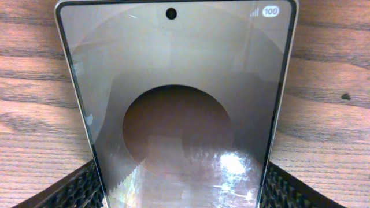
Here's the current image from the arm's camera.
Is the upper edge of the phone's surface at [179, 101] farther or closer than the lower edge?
closer

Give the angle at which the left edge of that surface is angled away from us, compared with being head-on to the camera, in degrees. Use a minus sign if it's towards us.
3

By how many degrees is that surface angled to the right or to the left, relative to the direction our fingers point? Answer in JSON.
{"direction": "left", "degrees": 1}

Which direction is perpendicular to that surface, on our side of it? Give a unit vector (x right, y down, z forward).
(-0.02, 0.38, -0.92)

